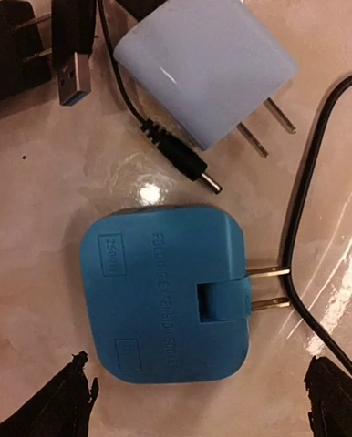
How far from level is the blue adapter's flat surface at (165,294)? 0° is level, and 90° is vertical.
1 degree
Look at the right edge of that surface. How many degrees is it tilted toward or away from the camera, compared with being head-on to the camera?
Toward the camera by 5 degrees
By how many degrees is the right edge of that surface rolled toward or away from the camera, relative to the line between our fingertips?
0 degrees
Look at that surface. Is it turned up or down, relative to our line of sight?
Down
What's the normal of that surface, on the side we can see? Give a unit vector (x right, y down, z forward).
(-0.05, 0.11, -0.99)
